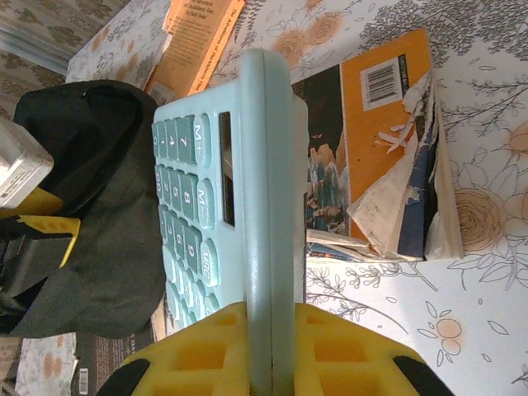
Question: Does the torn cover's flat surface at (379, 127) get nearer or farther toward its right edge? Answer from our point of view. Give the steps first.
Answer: Normal (right, down, forward): x=-0.65, y=-0.22, z=-0.72
Result: nearer

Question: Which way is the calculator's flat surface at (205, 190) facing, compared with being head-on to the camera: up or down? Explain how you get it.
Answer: Normal (right, down, forward): x=-0.87, y=0.11, z=-0.48
Result: down

